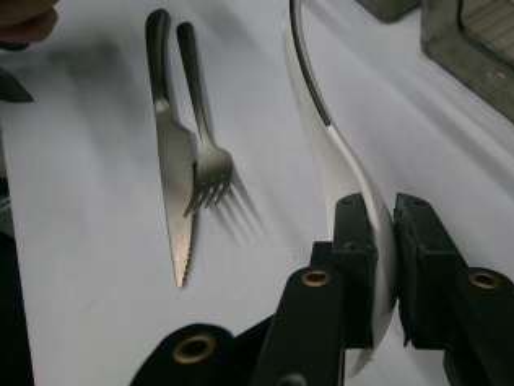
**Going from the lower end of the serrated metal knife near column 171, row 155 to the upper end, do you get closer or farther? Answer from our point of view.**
Farther.

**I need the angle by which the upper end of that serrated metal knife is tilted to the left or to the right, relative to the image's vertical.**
8° left.

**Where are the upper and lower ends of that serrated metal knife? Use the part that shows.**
column 151, row 10 and column 189, row 285

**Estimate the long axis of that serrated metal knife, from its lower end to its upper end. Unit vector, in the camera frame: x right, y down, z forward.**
x=-0.21, y=-0.82, z=0.53

